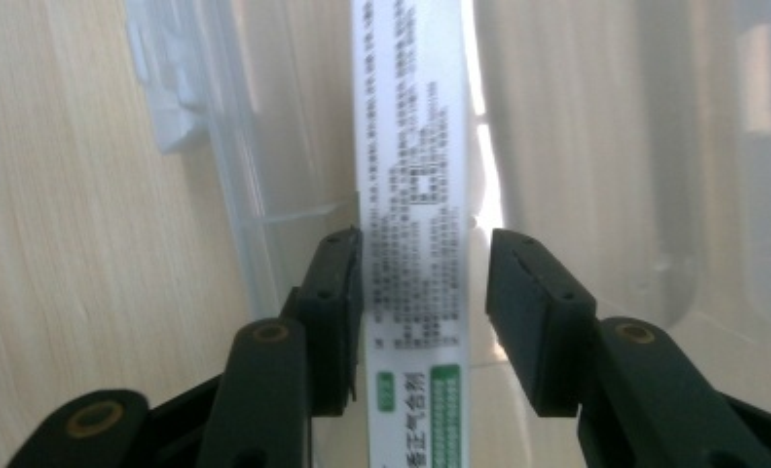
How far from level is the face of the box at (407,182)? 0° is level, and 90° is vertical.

2°

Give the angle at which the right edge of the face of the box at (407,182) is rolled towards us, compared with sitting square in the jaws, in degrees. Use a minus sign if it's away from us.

1

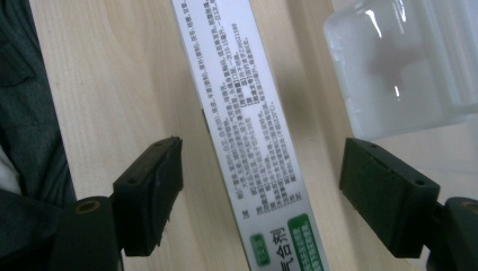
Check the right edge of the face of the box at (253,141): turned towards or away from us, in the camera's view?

Away

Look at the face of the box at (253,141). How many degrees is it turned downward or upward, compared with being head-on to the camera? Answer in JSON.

{"direction": "down", "degrees": 1}

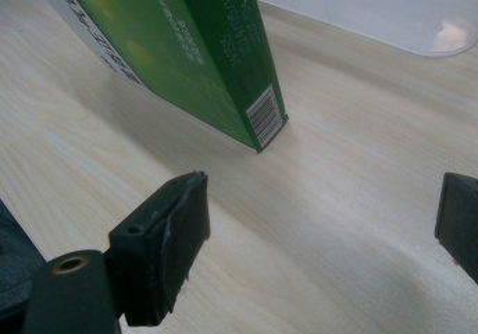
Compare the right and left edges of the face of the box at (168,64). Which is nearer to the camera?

Right

